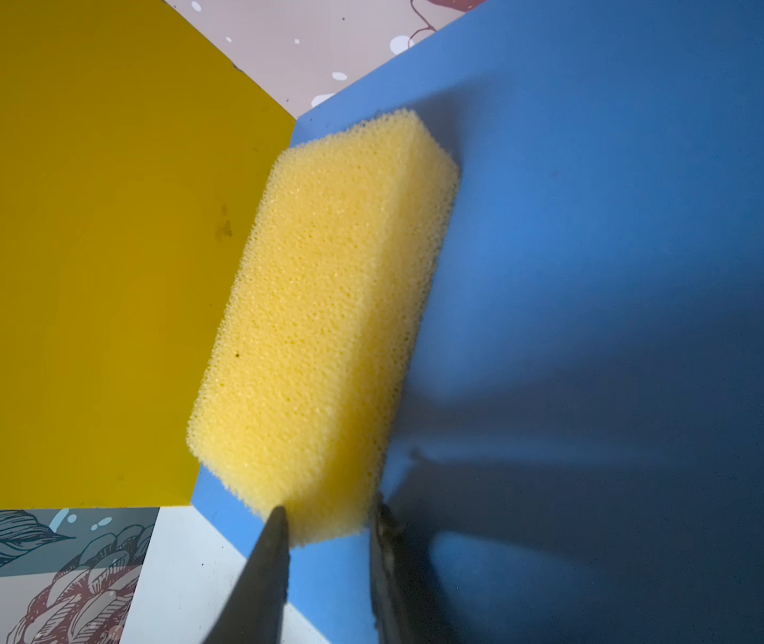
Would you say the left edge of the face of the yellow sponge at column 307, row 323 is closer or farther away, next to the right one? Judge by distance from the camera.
Farther away

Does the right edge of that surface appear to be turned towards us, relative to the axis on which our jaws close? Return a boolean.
True

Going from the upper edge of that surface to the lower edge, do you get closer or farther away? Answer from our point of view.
Closer

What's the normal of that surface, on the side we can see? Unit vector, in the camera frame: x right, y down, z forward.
[-0.50, -0.26, -0.83]

